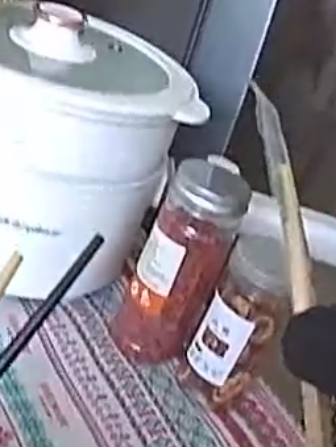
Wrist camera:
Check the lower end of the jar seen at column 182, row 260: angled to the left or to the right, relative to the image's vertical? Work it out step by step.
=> Ends: lower column 136, row 361; upper column 223, row 157
Result: To the left.
